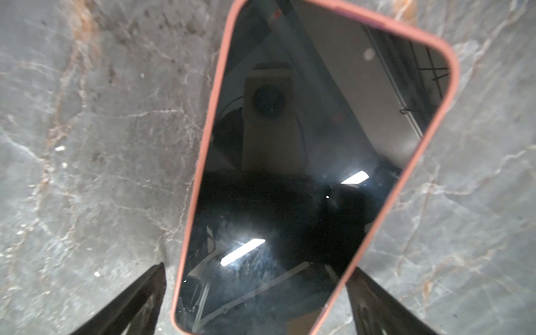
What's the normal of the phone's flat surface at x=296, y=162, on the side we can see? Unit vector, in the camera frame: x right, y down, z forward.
[0.00, 0.31, -0.95]

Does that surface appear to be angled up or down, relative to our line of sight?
Down.

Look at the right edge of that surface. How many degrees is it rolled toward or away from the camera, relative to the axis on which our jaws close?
Toward by 4°.

